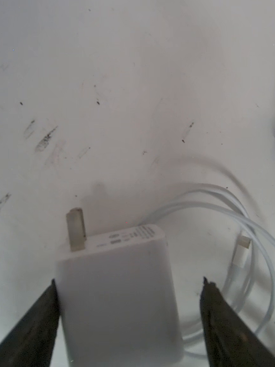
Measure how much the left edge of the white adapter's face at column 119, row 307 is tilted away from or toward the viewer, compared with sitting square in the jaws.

7 deg toward

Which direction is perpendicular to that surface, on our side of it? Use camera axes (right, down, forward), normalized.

[0.18, 0.02, -0.98]

